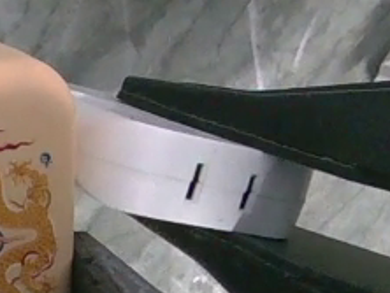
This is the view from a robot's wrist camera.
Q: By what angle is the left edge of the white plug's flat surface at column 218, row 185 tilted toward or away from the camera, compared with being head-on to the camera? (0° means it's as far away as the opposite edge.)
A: toward the camera by 38 degrees
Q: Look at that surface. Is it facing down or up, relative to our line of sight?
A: down
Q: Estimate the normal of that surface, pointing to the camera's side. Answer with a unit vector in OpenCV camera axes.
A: x=0.56, y=0.28, z=-0.78
